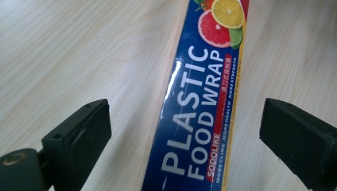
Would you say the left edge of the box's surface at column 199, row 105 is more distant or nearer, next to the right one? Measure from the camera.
Nearer.
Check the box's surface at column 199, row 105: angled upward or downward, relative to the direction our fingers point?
Up.
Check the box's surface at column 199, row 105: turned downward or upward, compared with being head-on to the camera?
Up.
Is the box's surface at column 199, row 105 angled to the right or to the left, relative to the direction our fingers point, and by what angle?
Right by 8°.
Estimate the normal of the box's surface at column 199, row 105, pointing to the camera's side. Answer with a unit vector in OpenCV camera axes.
x=0.11, y=-0.26, z=-0.96
